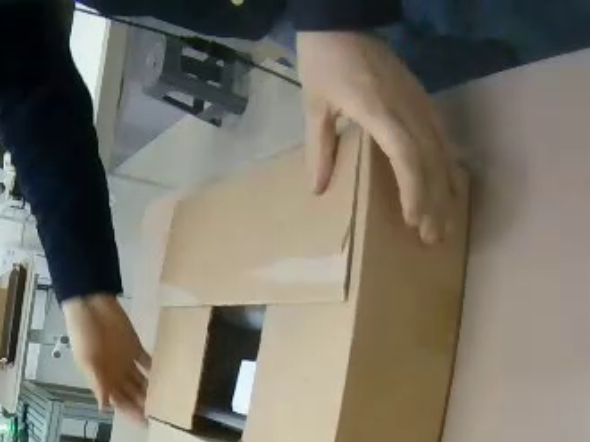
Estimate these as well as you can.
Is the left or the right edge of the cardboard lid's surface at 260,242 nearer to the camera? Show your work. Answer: Normal (right, down, forward): x=-0.84, y=-0.26, z=-0.48
Result: The right edge
